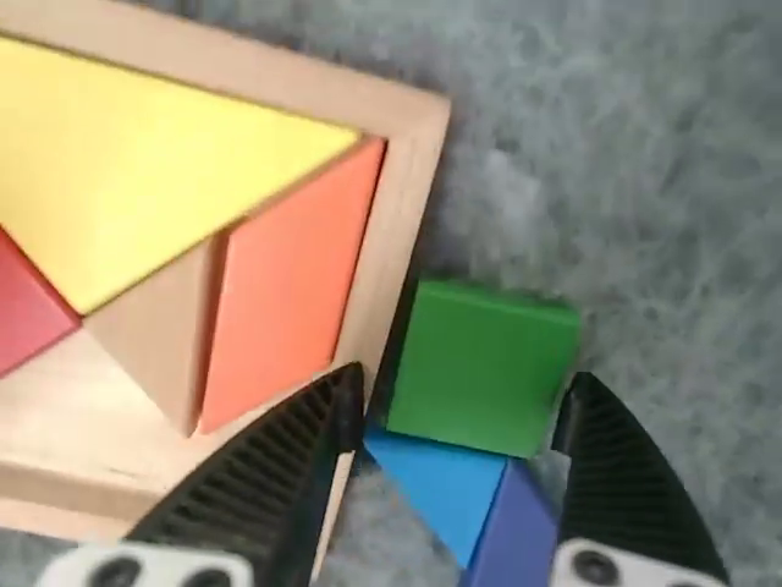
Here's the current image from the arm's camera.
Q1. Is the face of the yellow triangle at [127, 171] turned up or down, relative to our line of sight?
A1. Down.

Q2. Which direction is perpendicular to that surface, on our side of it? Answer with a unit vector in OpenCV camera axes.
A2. x=0.00, y=0.37, z=-0.93

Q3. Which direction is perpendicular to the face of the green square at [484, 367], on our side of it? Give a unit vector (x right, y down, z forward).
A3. x=-0.01, y=0.36, z=-0.93

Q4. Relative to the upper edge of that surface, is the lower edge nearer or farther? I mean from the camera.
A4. Farther.

